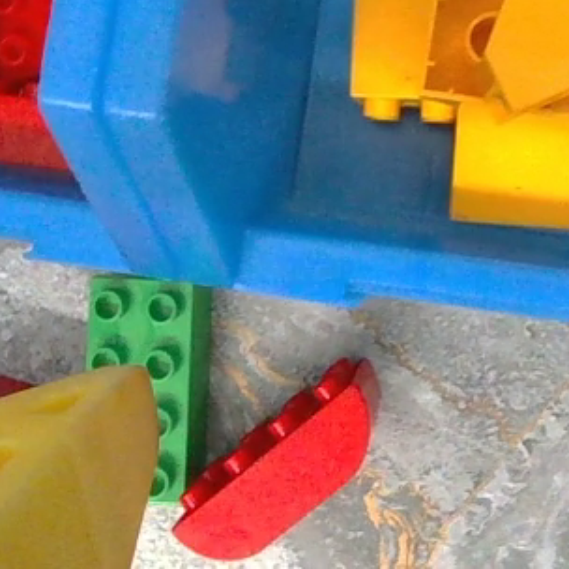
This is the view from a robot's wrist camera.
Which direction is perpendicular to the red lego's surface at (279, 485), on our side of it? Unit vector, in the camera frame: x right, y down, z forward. x=-0.18, y=0.14, z=-0.97
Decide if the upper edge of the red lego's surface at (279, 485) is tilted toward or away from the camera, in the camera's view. Toward.
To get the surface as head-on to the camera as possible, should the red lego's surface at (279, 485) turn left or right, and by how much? Turn it right by 11°.
